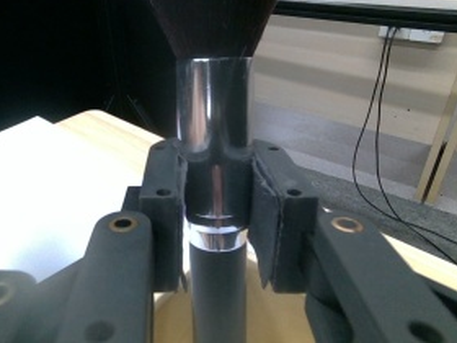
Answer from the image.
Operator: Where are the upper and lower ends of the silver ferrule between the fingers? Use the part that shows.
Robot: (213, 58) and (223, 249)
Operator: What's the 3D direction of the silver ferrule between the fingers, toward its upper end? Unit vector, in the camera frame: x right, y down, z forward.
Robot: [-0.03, -0.92, -0.39]
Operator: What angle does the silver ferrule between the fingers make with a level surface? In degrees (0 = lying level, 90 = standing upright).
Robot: 76°
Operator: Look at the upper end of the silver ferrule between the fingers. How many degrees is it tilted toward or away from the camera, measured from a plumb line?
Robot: away from the camera by 14°
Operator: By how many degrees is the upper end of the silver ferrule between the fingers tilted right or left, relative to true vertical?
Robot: left by 3°
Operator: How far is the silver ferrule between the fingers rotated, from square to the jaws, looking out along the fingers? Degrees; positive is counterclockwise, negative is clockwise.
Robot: 5
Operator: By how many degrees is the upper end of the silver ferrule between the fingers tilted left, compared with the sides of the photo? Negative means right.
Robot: 3
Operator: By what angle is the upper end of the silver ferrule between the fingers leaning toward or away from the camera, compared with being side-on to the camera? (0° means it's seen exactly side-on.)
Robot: toward the camera by 21°
